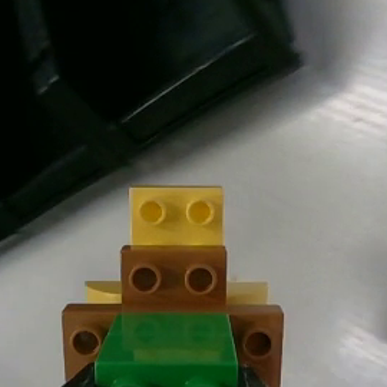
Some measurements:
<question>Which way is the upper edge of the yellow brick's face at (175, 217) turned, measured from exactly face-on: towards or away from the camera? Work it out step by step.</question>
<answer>Normal (right, down, forward): (-0.09, -0.27, -0.96)
Result: Away</answer>
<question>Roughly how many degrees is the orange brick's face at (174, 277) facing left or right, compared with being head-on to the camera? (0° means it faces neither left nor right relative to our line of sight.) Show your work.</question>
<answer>Normal (right, down, forward): (0.00, -0.07, -1.00)
Result: 2° left</answer>
